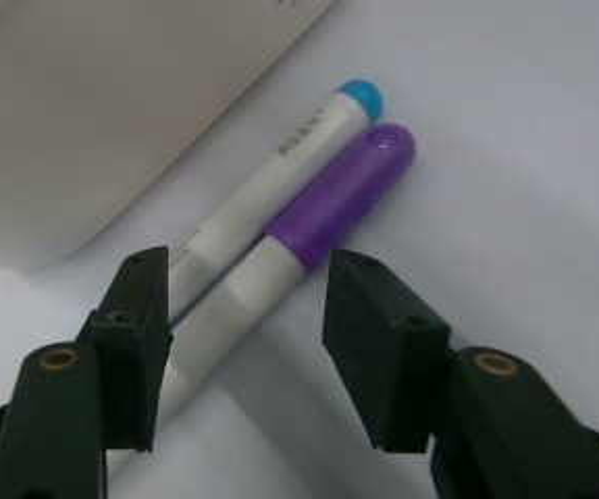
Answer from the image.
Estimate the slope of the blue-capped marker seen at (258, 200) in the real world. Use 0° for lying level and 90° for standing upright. 0 deg
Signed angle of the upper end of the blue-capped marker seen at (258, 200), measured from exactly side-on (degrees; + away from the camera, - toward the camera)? 15
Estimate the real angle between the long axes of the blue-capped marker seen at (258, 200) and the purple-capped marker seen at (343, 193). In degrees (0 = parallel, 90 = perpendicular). 2 deg
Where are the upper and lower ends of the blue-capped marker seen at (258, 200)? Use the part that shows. (372, 85) and (155, 303)
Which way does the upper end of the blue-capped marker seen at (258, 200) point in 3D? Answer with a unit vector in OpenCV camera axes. x=0.68, y=-0.71, z=0.21
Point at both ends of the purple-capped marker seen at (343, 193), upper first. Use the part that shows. (404, 127) and (288, 253)
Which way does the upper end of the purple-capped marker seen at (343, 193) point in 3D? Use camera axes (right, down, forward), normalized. x=0.65, y=-0.72, z=0.24
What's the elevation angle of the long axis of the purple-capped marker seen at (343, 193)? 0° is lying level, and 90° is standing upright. 1 deg
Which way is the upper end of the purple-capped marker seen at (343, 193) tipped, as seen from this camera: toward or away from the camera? away
